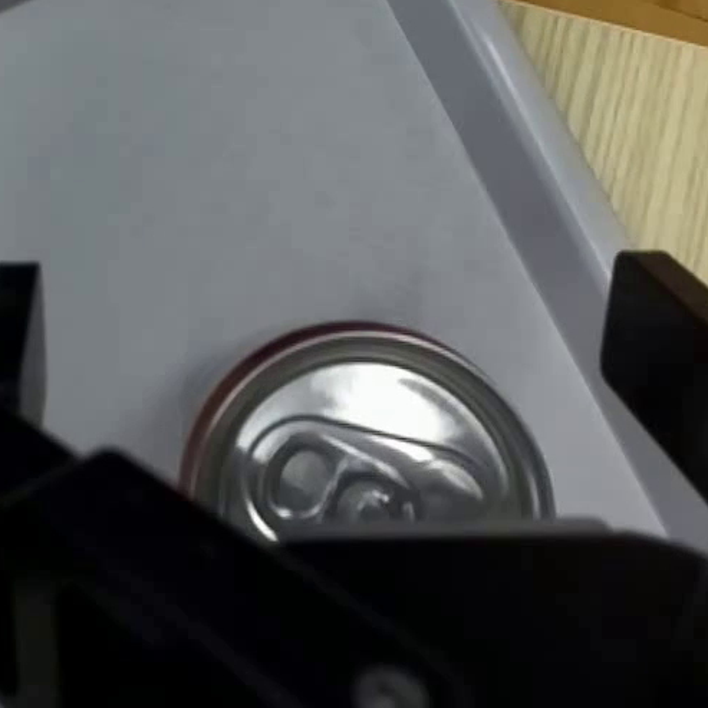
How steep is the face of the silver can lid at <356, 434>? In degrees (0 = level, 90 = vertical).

6°

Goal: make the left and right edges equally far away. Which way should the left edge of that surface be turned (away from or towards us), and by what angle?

turn it away from us by 7°

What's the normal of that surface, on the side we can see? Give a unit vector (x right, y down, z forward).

(0.12, -0.08, -0.99)

